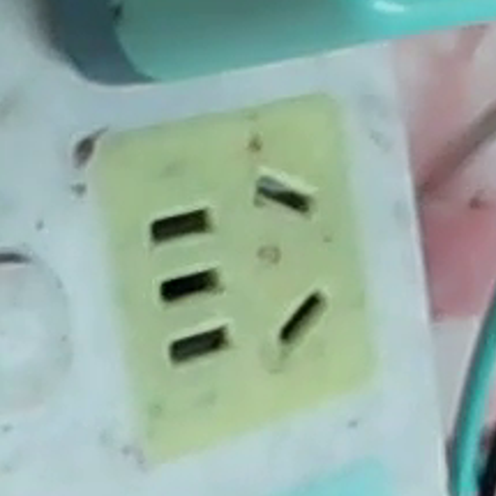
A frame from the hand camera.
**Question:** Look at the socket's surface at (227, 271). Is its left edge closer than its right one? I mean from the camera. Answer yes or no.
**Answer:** yes

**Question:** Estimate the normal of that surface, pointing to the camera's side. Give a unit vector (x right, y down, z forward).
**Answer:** (0.63, 0.03, -0.77)

